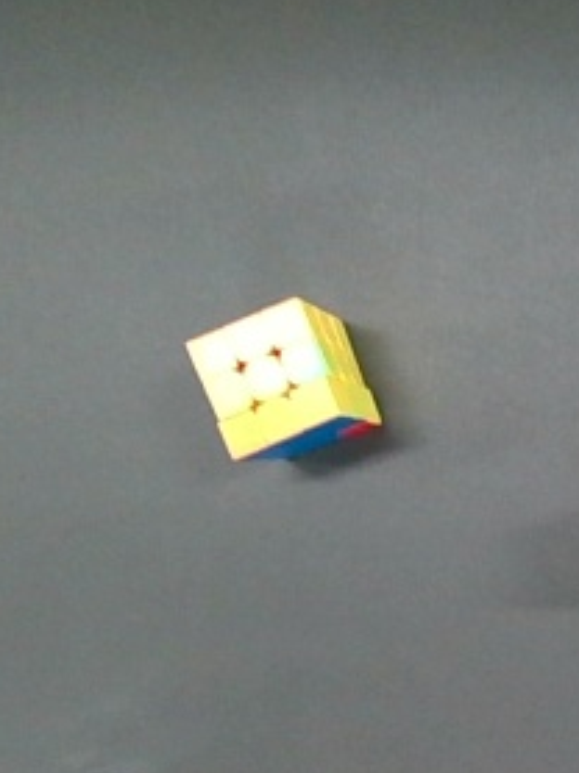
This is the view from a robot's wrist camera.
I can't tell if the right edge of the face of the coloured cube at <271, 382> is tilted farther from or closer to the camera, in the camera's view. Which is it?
closer

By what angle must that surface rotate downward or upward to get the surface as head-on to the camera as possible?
turn it 4° down

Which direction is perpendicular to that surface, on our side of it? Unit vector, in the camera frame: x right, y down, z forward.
(-0.41, -0.06, -0.91)

